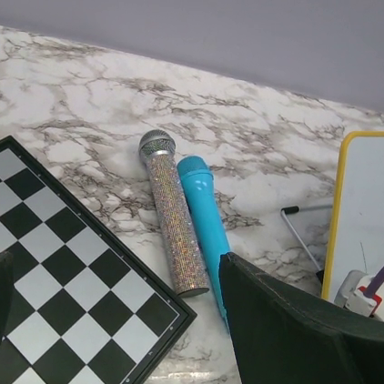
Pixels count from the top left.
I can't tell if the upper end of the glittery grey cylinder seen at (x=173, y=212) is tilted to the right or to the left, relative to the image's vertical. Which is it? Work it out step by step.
Ends: upper (x=151, y=131); lower (x=196, y=295)
Result: Left

